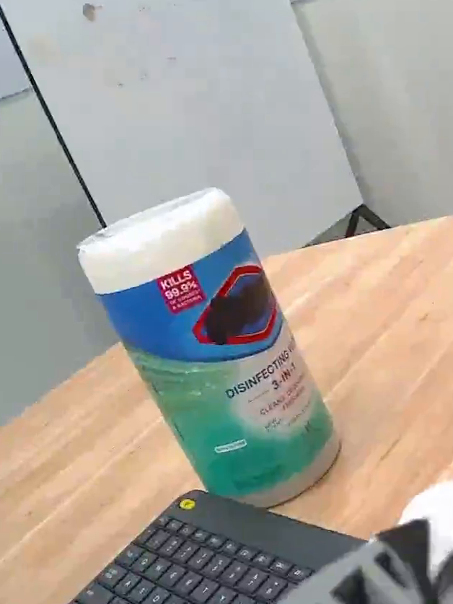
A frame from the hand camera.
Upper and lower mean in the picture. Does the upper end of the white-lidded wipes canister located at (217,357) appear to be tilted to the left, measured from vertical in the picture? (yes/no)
Yes
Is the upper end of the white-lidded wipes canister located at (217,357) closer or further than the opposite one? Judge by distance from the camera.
Closer
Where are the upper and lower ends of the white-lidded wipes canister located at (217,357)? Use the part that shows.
(151,208) and (283,500)
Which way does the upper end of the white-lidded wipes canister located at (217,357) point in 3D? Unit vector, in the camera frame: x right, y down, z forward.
(-0.37, -0.90, -0.25)
